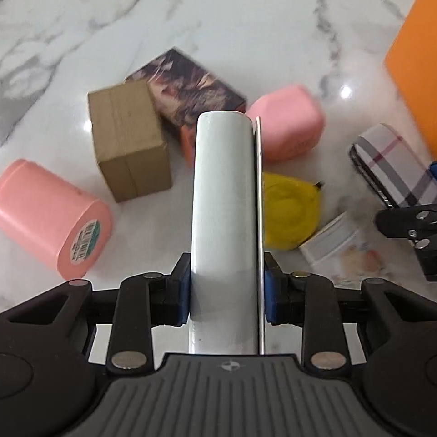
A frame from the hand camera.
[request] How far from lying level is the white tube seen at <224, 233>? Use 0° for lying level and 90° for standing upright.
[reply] 5°
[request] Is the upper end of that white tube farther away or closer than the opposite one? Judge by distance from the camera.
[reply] farther away
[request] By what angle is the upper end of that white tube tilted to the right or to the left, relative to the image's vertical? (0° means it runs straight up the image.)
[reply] 0°
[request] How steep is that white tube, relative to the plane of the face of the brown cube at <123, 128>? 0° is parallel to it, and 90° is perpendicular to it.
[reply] 5°
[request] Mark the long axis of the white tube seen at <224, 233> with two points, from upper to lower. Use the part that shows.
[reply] <225, 111> and <224, 354>
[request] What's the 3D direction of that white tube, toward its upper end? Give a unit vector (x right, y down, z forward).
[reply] (0.01, -0.96, 0.27)
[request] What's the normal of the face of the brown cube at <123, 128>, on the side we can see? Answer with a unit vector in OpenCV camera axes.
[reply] (0.04, -0.35, -0.94)
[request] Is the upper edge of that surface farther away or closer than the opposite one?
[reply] farther away
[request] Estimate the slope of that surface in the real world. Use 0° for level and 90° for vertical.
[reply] 1°
